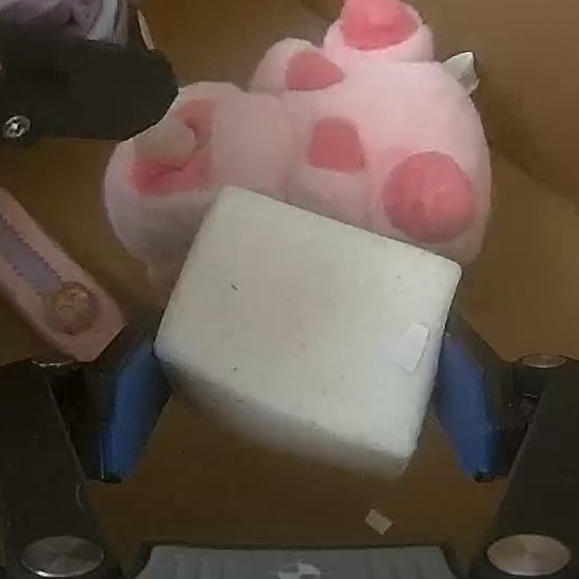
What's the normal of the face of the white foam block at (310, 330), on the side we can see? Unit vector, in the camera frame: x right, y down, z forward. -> x=-0.03, y=-0.36, z=-0.93
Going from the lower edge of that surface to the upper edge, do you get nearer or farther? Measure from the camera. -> Farther.
